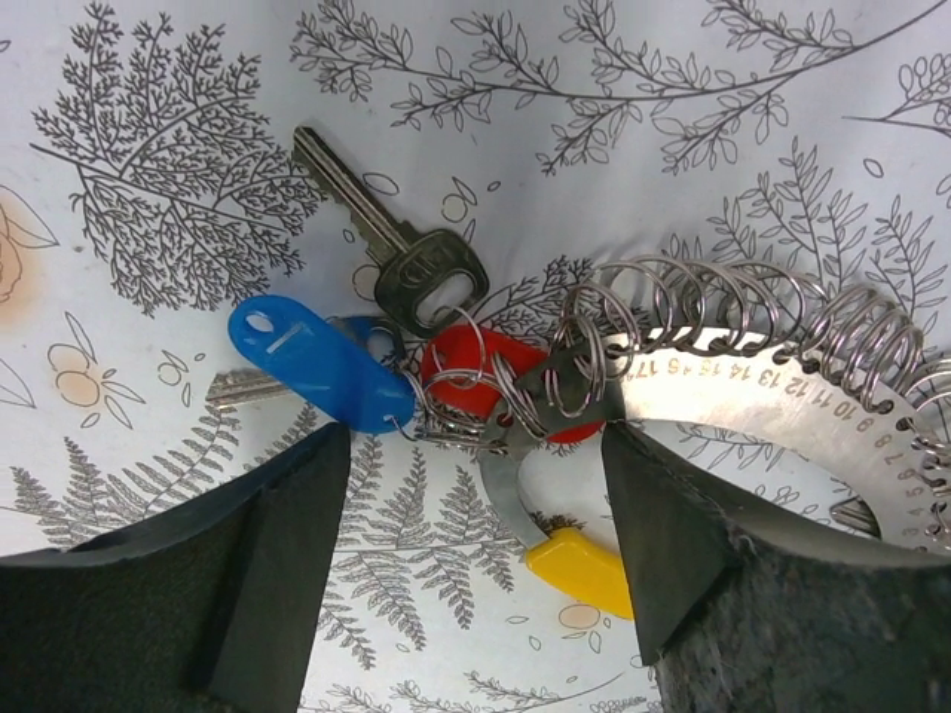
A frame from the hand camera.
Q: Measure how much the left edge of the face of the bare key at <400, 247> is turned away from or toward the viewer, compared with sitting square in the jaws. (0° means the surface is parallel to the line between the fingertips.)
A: Toward the viewer by 3 degrees
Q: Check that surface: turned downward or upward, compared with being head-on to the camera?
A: Downward
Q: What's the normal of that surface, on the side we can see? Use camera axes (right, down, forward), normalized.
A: x=0.04, y=0.36, z=-0.93
